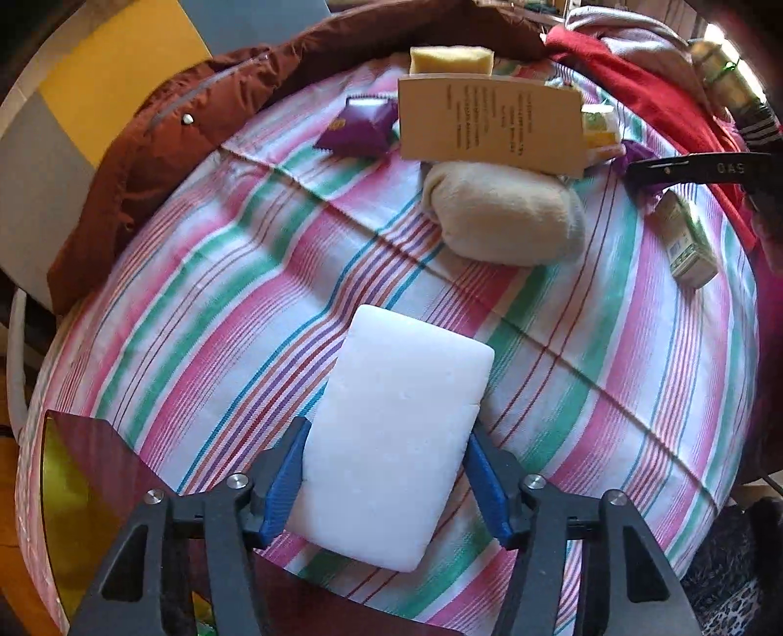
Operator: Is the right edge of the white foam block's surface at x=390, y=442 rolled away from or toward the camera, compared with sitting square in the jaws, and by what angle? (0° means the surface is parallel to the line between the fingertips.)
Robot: Toward by 4°
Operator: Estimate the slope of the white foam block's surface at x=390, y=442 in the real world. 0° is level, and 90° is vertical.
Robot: 3°
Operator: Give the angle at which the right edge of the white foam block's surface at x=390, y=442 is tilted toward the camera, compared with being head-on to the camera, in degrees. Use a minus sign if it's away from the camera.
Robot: 2
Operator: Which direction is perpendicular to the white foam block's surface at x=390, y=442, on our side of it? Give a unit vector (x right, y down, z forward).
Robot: x=-0.03, y=-0.34, z=-0.94
